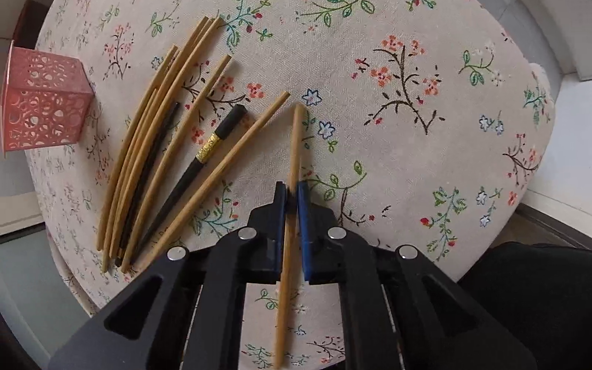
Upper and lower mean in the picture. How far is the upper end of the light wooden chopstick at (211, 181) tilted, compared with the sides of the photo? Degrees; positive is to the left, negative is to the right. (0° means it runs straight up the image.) -39
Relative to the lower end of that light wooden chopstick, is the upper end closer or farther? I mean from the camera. closer
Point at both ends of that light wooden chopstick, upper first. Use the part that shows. (287, 91) and (142, 271)
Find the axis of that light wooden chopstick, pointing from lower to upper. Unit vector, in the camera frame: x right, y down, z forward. x=0.67, y=-0.68, z=-0.31
